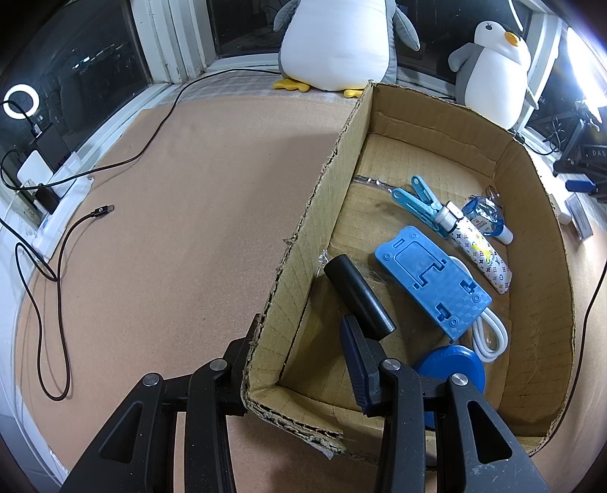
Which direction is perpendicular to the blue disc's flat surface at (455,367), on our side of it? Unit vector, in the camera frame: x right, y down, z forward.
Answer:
x=-0.15, y=-0.40, z=-0.90
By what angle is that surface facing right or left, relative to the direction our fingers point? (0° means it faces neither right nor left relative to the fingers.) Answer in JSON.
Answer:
{"direction": "left", "degrees": 11}
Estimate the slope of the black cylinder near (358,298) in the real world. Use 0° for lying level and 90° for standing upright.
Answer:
1 degree
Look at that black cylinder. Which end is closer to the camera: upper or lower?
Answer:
the lower end
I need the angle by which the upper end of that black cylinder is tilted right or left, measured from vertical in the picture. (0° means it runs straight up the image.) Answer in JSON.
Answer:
{"direction": "left", "degrees": 34}
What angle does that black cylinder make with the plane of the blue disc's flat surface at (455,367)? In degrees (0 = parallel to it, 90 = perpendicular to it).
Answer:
3 degrees
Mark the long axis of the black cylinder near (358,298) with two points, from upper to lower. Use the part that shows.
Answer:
(332,259) and (384,336)
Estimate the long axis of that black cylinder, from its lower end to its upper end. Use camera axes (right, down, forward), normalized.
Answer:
x=-0.49, y=-0.74, z=0.46
